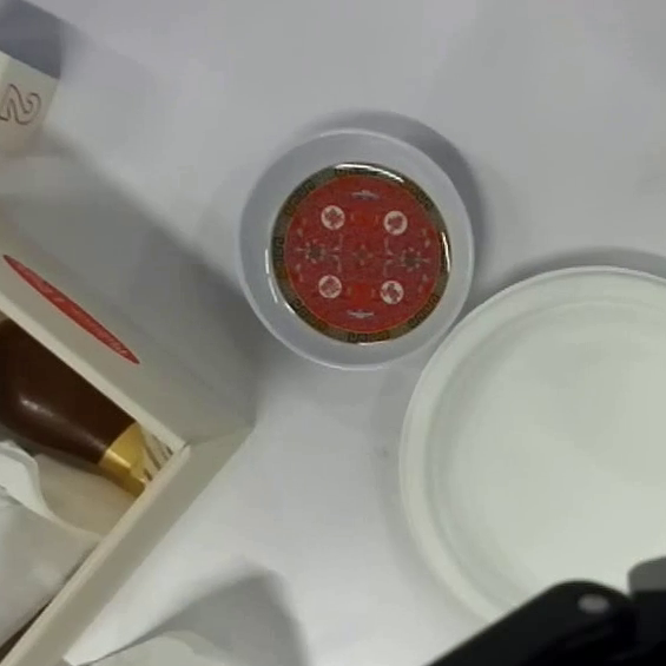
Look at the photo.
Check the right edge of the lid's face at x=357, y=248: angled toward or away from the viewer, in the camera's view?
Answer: Toward
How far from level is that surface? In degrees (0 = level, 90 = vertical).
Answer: 2 degrees
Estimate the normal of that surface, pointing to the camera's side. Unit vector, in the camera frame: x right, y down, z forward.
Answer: x=-0.21, y=0.02, z=-0.98
